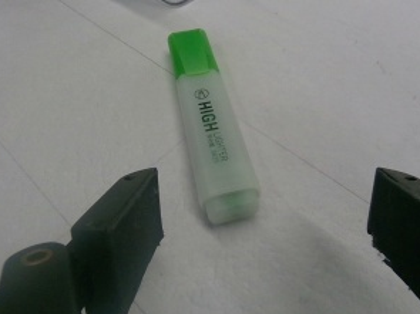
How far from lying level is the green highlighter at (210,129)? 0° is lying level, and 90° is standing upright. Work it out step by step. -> Ends: lower (234,221); upper (185,30)
Axis, upper to lower (right, down, forward): (0.19, 0.80, -0.57)
Up: (-0.09, -0.57, -0.82)
Result: 0 deg
